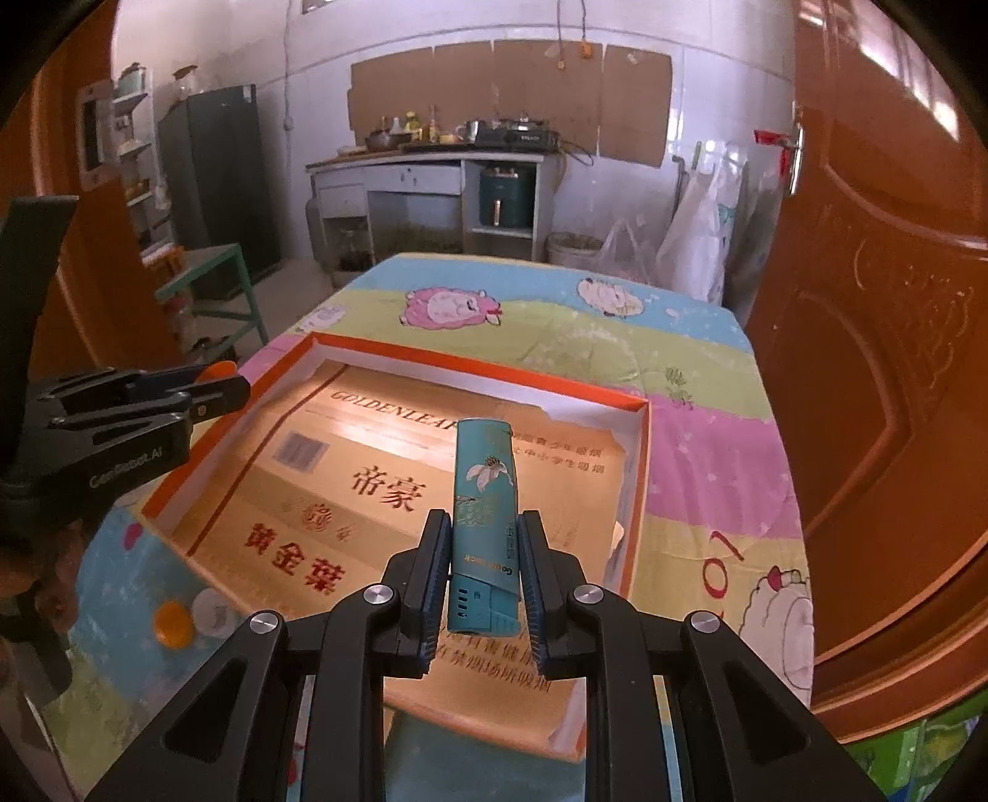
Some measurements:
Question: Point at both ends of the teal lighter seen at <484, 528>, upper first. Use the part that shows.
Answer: <481, 418> and <487, 638>

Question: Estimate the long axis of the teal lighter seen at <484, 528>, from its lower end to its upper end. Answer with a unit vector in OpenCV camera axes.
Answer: x=-0.04, y=-0.66, z=0.75

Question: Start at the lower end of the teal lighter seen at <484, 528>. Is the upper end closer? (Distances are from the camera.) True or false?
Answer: false

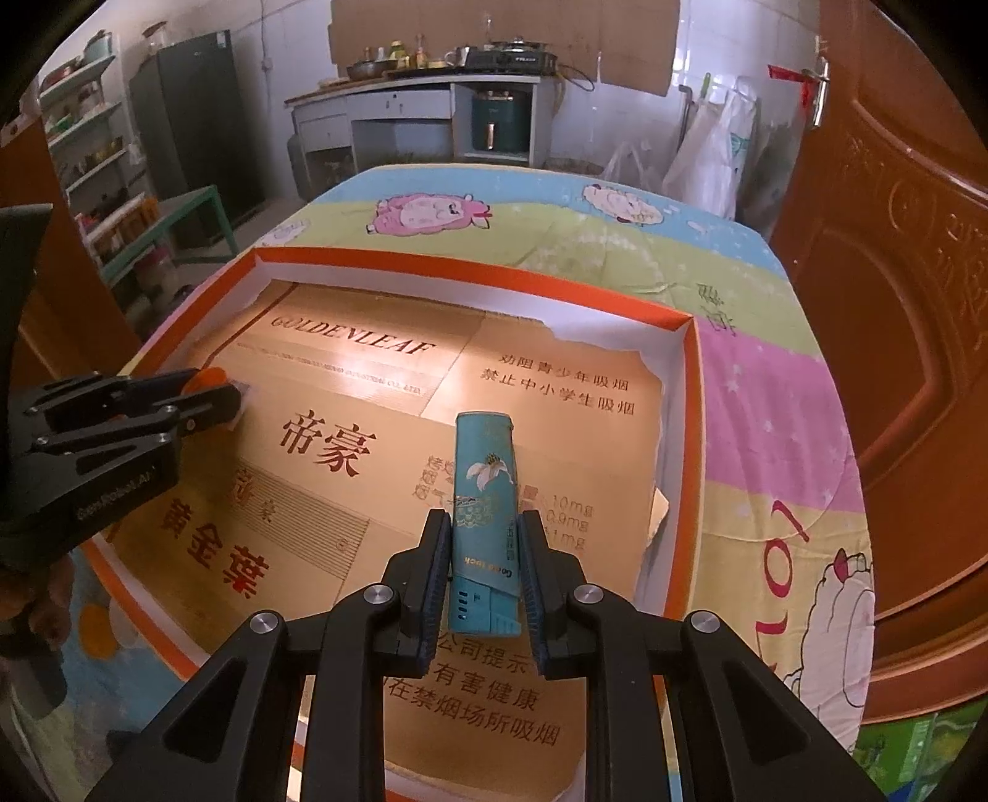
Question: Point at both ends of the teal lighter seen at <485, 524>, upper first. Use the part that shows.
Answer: <486, 411> and <483, 636>

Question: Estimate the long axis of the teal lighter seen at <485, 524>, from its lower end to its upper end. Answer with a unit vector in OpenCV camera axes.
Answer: x=0.00, y=-0.79, z=0.61

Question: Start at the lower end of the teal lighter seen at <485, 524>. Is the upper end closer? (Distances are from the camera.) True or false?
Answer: false

